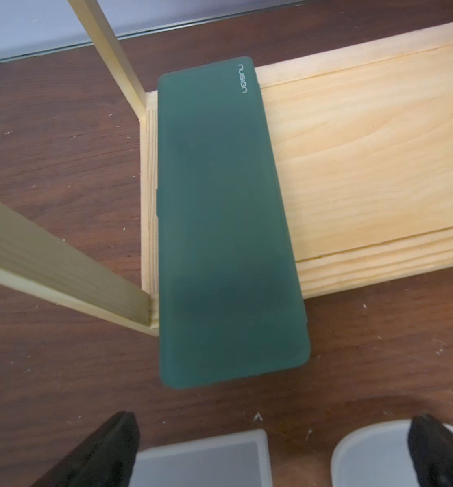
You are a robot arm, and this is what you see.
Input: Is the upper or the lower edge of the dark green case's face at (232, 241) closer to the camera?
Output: the lower edge
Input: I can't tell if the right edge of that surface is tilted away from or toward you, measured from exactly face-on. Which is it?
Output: toward me
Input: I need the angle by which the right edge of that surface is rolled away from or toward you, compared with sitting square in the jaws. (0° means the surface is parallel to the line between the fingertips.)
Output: toward me by 5°
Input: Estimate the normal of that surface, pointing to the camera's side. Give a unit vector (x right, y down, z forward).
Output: [-0.25, -0.41, -0.88]
